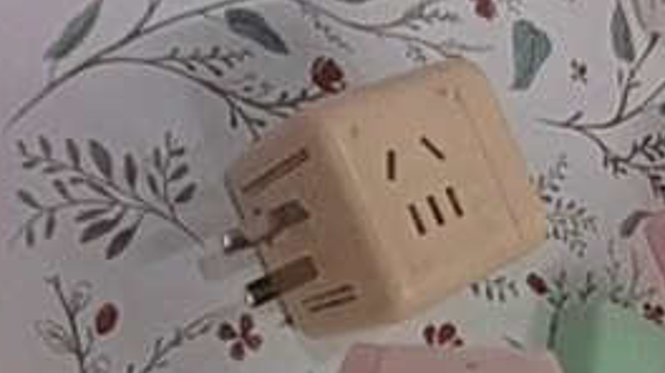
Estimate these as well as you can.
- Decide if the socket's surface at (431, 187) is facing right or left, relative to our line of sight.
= Right.
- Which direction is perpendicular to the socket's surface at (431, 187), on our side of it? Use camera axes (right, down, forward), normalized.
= x=0.47, y=-0.24, z=-0.85
